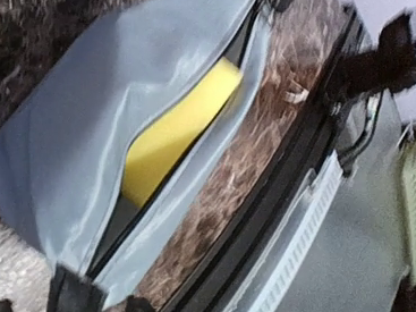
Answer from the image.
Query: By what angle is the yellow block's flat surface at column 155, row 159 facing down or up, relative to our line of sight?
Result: 28 degrees up.
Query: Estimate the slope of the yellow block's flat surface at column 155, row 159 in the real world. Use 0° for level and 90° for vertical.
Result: 32 degrees.
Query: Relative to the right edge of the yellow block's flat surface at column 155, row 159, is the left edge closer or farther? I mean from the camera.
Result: Closer.
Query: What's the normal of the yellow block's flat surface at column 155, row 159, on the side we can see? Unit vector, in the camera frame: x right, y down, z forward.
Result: x=0.33, y=-0.47, z=-0.82
